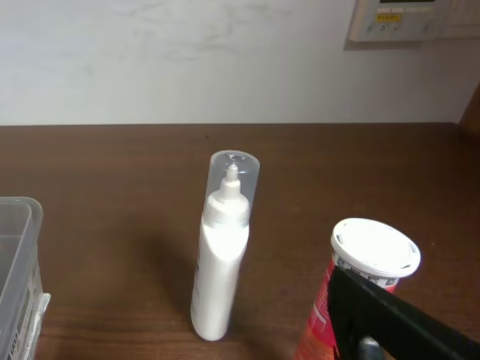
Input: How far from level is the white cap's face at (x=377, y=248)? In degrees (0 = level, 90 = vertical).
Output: 4 degrees
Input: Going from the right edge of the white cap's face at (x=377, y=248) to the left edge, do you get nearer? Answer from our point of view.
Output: yes
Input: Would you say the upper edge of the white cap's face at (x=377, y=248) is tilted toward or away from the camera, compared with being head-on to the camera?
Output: away from the camera
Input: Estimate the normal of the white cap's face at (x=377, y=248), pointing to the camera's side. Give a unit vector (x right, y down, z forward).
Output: x=0.08, y=-0.83, z=-0.55
